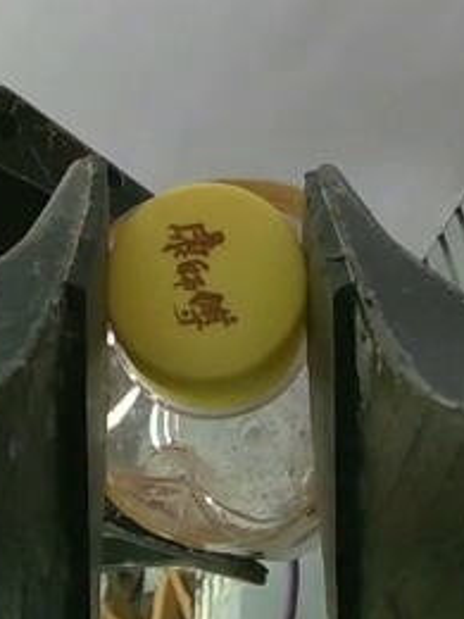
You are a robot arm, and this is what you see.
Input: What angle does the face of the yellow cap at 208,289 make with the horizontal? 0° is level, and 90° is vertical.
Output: 70 deg
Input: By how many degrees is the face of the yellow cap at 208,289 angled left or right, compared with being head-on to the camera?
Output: left by 4 deg
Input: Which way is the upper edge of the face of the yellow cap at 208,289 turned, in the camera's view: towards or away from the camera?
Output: away from the camera
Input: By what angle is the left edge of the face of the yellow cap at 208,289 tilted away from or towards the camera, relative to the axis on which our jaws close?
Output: away from the camera by 3 deg
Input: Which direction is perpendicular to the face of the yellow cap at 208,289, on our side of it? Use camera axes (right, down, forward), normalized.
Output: x=-0.05, y=-0.23, z=-0.97
